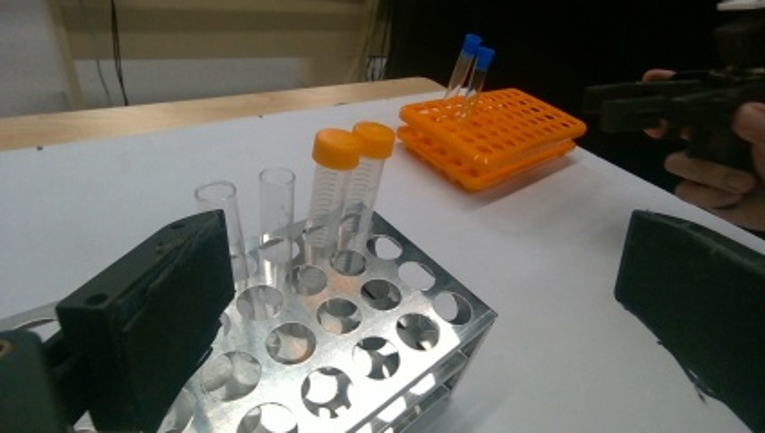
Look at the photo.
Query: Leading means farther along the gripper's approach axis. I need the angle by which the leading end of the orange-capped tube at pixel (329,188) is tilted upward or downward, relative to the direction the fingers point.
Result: 70 degrees down
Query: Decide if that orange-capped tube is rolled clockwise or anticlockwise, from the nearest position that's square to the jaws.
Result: clockwise
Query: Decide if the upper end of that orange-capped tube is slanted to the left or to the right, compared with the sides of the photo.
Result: right
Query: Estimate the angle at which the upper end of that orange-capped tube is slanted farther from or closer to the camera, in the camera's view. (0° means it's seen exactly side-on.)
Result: 35 degrees closer
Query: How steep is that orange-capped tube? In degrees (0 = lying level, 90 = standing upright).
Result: 89 degrees
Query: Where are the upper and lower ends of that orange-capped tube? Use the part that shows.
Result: (339,129) and (318,247)
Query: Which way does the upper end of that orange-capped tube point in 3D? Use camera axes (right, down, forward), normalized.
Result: (0.22, -0.77, -0.60)
